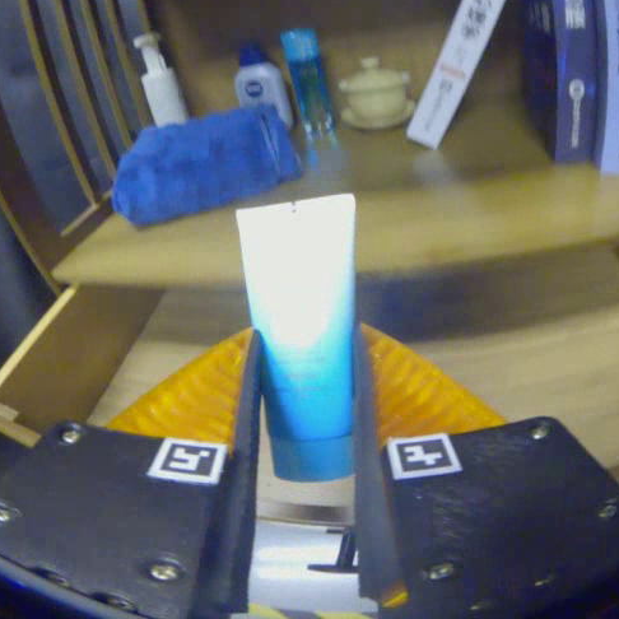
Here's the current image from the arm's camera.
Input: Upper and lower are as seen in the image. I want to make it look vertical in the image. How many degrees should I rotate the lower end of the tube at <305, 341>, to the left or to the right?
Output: turn it to the left by 4°
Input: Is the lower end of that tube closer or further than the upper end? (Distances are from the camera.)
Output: further
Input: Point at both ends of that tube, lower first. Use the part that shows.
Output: <316, 482> and <295, 197>
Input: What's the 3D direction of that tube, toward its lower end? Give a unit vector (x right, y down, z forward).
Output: [0.06, 0.98, 0.20]
